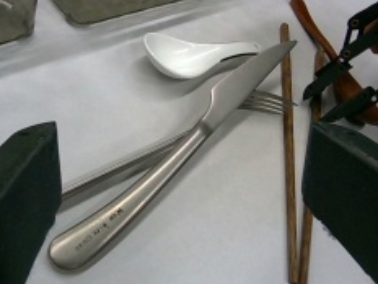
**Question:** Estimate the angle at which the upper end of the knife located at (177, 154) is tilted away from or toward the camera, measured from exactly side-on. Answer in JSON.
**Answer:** {"direction": "away", "degrees": 35}

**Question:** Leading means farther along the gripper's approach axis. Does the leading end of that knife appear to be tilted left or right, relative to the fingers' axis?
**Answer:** Right.

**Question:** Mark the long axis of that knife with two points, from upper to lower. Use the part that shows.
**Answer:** (288, 36) and (63, 275)

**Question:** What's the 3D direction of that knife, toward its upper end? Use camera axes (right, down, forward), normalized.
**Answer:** (0.58, -0.62, 0.52)

